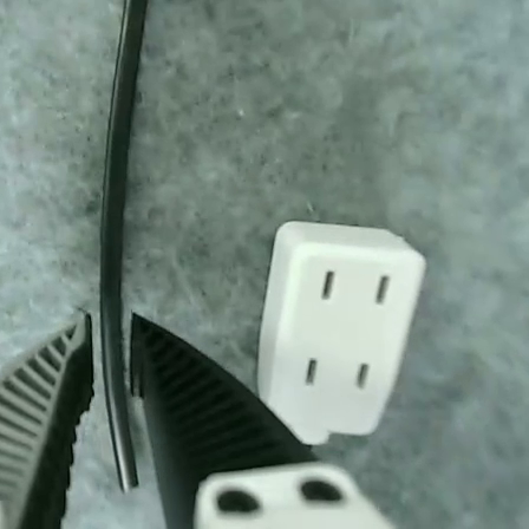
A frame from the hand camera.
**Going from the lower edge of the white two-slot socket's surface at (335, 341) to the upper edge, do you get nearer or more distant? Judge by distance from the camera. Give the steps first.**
Normal (right, down, forward): [0.17, 0.32, -0.93]
Result: nearer

